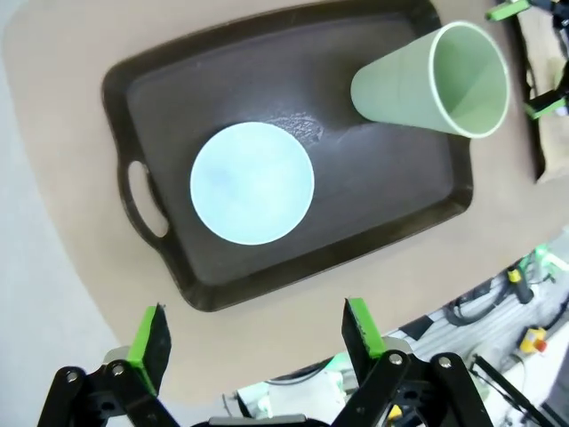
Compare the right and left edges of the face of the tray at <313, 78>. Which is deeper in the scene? the right edge
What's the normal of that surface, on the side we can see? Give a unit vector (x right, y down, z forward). x=0.19, y=0.26, z=-0.95
